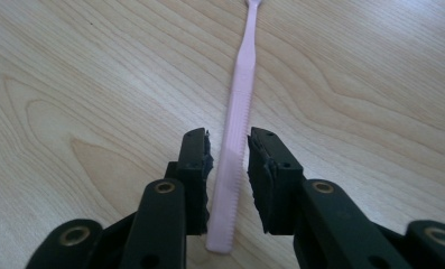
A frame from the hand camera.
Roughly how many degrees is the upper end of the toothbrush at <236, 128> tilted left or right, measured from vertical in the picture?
8 deg right
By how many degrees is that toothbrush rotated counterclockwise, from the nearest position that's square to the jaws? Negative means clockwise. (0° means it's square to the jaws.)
-12
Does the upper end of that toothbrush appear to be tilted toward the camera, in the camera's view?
No
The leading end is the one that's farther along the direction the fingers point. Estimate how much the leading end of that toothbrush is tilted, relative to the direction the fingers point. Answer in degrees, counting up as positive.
55
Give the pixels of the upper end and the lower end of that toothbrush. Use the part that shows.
<254, 0> and <218, 252>
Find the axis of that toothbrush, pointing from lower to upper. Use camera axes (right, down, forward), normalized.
[0.15, -0.94, 0.32]
